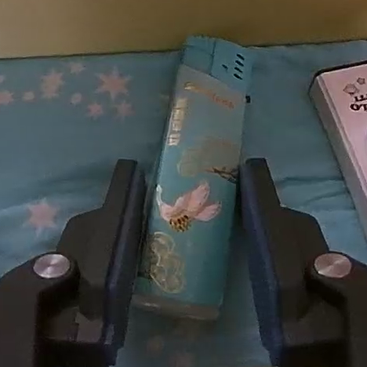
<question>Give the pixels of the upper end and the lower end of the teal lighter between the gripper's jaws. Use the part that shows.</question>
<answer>(214,38) and (179,318)</answer>
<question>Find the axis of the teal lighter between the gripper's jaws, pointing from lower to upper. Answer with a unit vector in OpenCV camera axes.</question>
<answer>x=0.13, y=-0.93, z=0.34</answer>
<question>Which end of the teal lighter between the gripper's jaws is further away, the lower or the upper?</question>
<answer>Upper.</answer>
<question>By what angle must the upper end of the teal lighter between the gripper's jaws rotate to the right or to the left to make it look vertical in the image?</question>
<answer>Turn it left by 7°.</answer>
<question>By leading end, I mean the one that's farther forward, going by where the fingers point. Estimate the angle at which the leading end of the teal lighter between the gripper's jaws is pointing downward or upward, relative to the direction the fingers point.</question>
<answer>Up by 39°.</answer>
